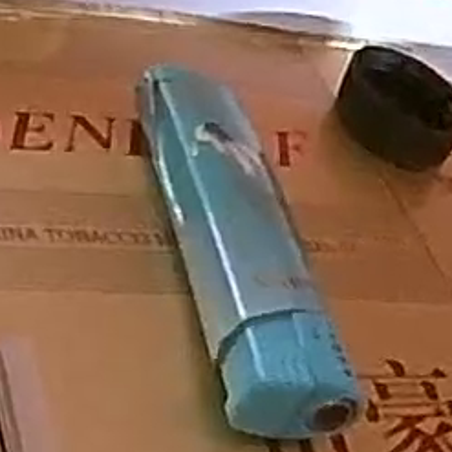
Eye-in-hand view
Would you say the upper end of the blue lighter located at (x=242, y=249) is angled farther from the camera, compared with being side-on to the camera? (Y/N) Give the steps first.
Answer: Ends: upper (x=170, y=59); lower (x=303, y=441)
Axis, lower to upper (right, down, forward): [-0.24, -0.68, 0.69]
Result: Y
